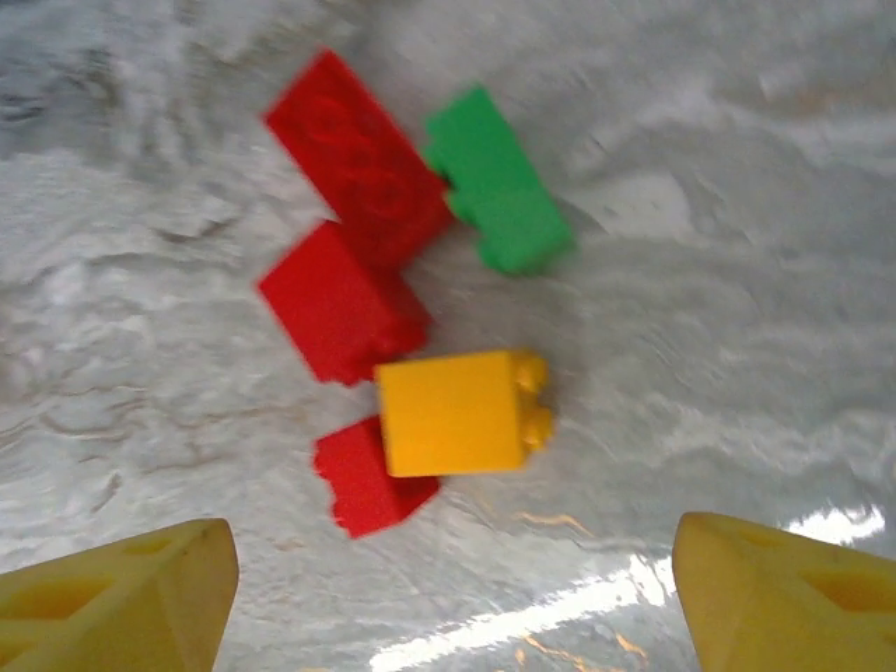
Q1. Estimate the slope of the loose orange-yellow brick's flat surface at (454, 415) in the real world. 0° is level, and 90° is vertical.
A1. 1 deg

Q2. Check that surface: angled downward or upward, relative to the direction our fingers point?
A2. Up

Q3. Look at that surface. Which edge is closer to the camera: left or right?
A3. Right

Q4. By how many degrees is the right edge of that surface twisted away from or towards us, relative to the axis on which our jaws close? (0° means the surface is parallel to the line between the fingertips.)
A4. Towards by 17 deg

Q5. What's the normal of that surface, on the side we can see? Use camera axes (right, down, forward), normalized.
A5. x=-0.29, y=0.02, z=-0.96

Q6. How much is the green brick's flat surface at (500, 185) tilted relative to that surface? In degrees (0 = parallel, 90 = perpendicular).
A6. 1 deg

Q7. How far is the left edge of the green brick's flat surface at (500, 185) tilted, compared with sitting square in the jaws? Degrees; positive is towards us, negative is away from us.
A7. -17

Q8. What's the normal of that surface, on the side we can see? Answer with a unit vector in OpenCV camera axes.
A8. x=-0.30, y=0.01, z=-0.95

